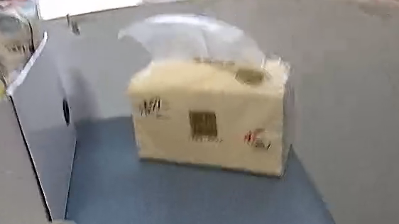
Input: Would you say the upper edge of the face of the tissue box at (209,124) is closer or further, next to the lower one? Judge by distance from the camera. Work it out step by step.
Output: Normal (right, down, forward): (-0.25, 0.35, -0.90)
Result: closer
